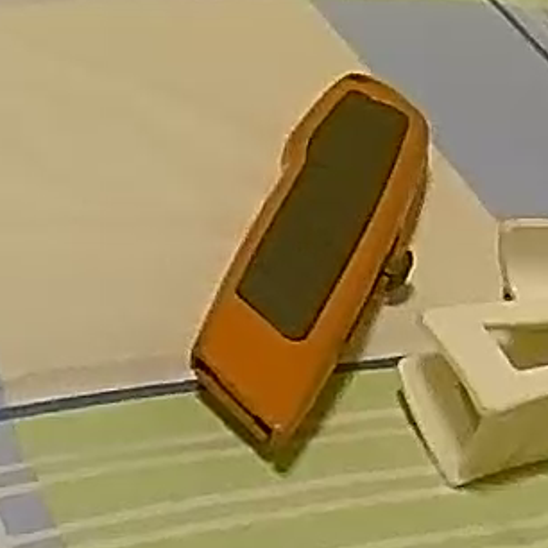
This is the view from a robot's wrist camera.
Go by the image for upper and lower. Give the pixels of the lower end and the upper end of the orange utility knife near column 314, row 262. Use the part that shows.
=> column 236, row 440 and column 390, row 86
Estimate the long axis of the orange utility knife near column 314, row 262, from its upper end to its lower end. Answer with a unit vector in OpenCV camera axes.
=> x=-0.27, y=0.58, z=-0.76
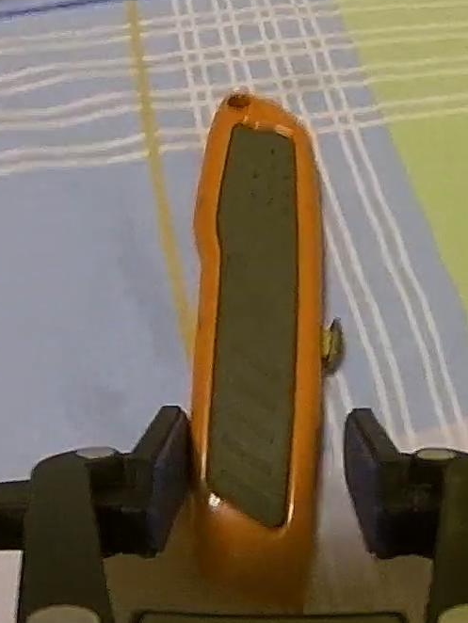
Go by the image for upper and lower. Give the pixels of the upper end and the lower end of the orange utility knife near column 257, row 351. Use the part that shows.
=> column 265, row 94 and column 250, row 607
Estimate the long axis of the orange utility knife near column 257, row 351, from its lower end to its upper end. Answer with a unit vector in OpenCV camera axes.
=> x=0.04, y=-0.91, z=0.41
